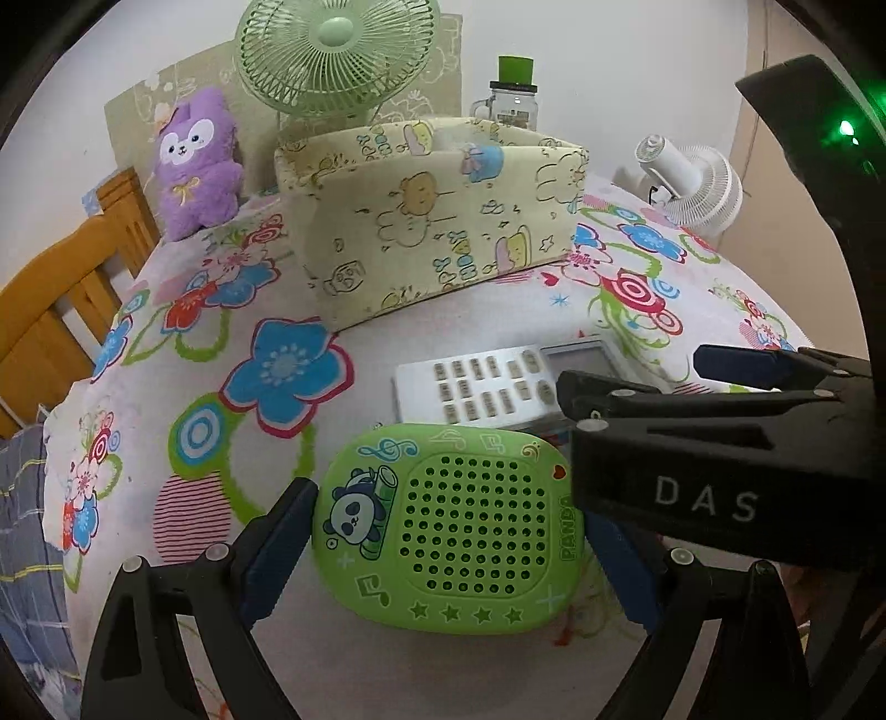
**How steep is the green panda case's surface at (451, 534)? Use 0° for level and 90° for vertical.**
13 deg

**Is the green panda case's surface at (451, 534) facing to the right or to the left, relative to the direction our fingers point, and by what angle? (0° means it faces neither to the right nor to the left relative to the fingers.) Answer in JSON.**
{"direction": "right", "degrees": 1}

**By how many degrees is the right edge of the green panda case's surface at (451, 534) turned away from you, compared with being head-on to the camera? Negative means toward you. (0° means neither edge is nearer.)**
3

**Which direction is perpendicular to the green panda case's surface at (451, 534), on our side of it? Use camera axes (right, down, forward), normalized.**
[0.02, -0.48, -0.87]

